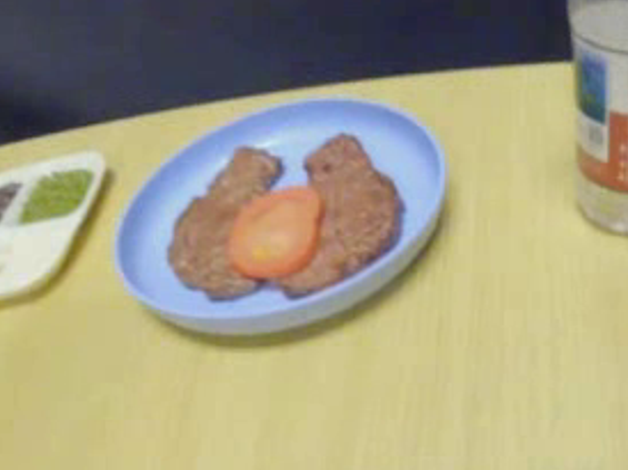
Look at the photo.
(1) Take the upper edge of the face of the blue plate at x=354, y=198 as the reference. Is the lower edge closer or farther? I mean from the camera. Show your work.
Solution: Normal (right, down, forward): (-0.27, -0.68, -0.68)
Result: Closer.
